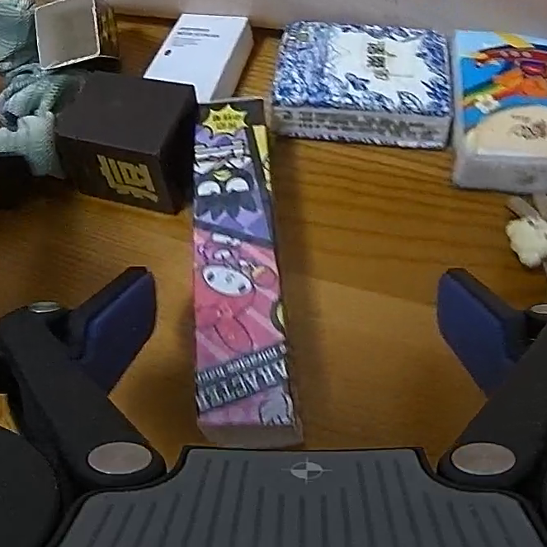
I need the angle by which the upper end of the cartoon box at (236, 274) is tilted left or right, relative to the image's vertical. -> Left by 3°.
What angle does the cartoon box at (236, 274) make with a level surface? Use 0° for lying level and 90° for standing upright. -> 0°.
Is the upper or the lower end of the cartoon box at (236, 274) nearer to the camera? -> The lower end.
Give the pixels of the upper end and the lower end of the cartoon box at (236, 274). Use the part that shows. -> (228, 99) and (248, 448)
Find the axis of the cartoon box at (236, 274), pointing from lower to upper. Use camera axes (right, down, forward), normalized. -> [-0.08, -0.86, 0.51]
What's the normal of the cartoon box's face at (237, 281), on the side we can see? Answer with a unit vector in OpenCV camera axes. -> [-0.01, -0.51, -0.86]
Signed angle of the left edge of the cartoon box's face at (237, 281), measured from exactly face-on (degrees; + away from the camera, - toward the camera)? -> 4
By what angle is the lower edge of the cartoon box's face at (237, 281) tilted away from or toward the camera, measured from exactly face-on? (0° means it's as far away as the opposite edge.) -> Toward the camera by 30°.
